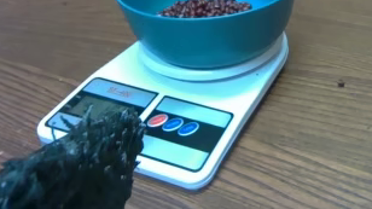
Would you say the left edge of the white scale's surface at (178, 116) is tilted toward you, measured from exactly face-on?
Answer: No.
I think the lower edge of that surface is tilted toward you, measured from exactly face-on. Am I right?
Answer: Yes.
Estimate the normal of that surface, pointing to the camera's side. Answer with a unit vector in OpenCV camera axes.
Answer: (-0.20, -0.67, -0.71)
